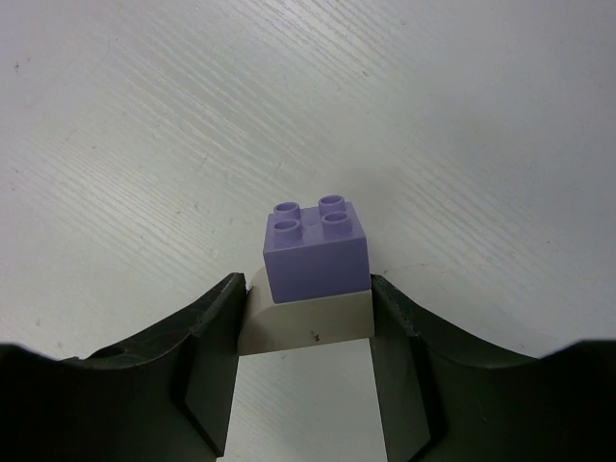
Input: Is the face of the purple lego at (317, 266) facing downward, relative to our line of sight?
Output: Yes.
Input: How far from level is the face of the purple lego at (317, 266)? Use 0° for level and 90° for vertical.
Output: 14°.
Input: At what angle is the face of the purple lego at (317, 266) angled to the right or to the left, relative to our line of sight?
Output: 3° right.
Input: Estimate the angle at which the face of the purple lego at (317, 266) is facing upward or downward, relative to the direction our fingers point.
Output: 26° up.
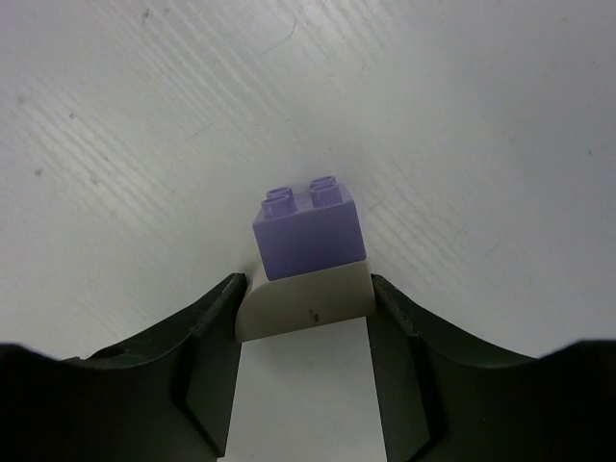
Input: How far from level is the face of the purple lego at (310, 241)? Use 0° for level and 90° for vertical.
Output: 6°.
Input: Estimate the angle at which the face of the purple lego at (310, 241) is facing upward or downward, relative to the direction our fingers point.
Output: 39° up.
